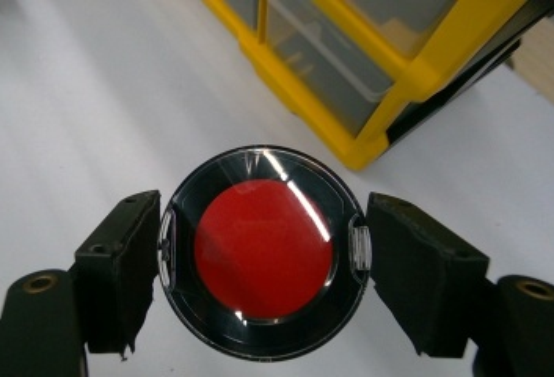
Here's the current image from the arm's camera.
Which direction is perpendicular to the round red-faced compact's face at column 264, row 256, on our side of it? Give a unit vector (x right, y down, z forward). x=0.11, y=-0.17, z=-0.98
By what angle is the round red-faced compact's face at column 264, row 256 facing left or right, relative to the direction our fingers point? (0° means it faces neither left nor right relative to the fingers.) Left by 3°
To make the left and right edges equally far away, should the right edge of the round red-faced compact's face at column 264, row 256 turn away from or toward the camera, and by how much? Turn it toward the camera by 4°
